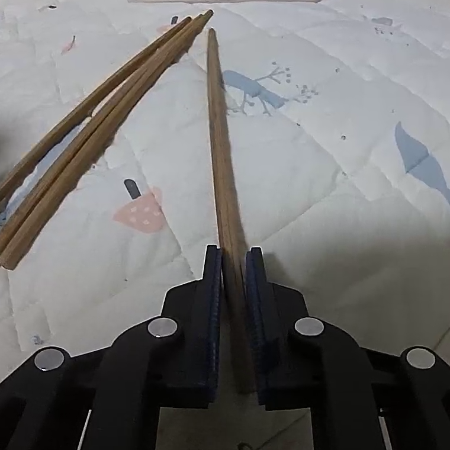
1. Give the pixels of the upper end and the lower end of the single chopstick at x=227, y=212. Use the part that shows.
x=209, y=29 and x=246, y=394
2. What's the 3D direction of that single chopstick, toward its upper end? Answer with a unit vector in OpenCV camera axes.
(-0.08, -0.82, 0.57)
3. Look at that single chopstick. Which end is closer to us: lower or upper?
the lower end
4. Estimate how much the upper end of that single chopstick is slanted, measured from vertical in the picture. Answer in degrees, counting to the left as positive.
6
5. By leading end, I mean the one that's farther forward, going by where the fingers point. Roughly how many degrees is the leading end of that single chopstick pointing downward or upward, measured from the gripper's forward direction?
upward by 31°
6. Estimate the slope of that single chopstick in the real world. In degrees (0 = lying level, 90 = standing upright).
1°
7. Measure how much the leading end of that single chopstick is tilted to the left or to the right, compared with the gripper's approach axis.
to the left by 6°
